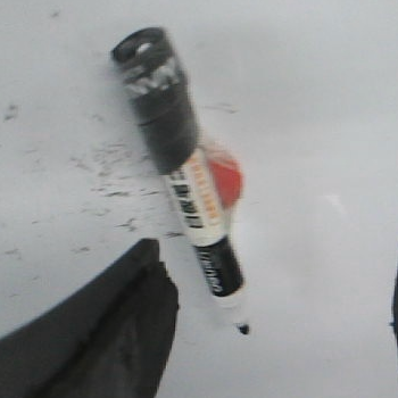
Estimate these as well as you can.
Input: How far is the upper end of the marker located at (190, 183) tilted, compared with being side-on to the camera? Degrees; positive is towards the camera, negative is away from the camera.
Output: 35
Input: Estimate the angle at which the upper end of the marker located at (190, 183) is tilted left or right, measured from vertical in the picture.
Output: 20° left
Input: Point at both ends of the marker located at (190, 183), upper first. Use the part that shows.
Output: (134, 32) and (244, 334)
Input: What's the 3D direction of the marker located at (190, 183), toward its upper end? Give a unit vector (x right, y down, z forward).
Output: x=-0.28, y=-0.78, z=-0.56
